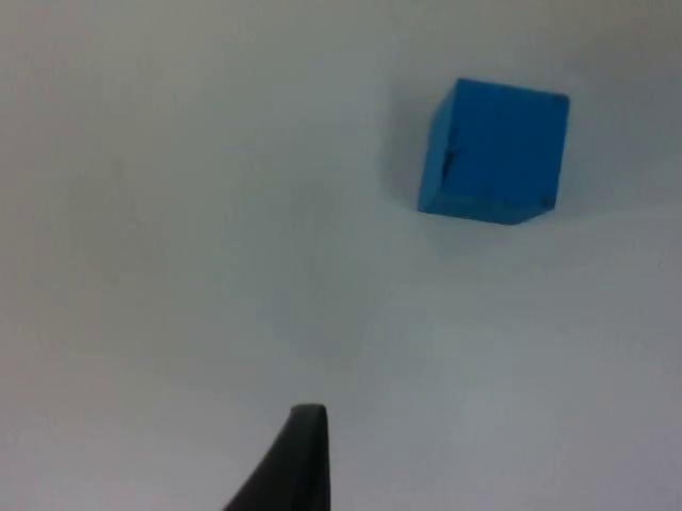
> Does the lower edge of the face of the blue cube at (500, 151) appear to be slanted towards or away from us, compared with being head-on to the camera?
Towards.
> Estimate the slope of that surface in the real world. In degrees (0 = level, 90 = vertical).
4°.
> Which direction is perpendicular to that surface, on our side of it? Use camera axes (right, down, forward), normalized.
(0.03, -0.12, -0.99)
